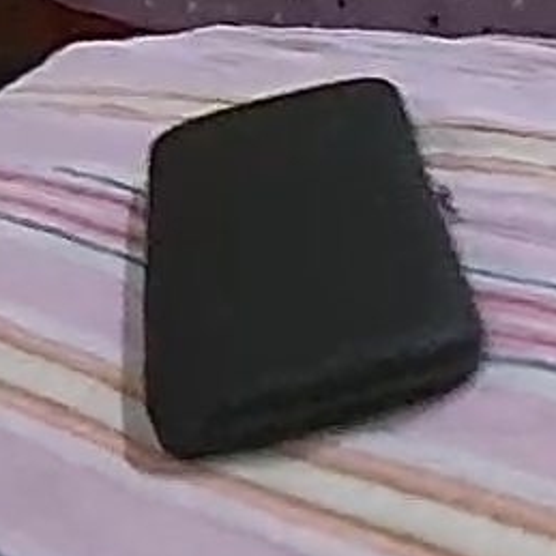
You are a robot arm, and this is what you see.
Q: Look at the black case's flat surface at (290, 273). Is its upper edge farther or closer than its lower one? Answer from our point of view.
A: Farther.
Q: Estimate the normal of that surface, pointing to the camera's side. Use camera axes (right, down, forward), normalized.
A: [-0.25, -0.81, -0.54]
